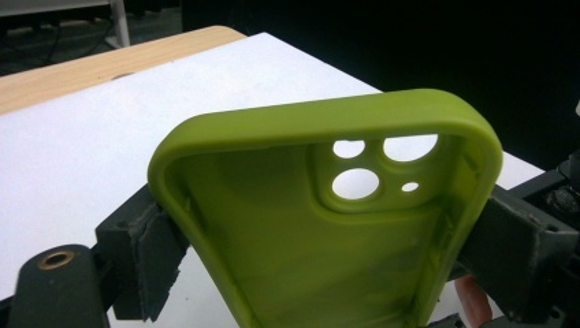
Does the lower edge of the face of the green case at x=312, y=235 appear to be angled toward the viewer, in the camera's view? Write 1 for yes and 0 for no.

0

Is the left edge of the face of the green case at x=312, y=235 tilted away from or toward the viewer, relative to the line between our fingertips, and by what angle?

toward by 3 degrees

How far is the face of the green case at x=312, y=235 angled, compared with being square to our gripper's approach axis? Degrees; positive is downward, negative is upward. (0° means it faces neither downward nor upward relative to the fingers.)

13

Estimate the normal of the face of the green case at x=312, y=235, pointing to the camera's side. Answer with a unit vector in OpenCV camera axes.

[0.04, 0.52, -0.85]

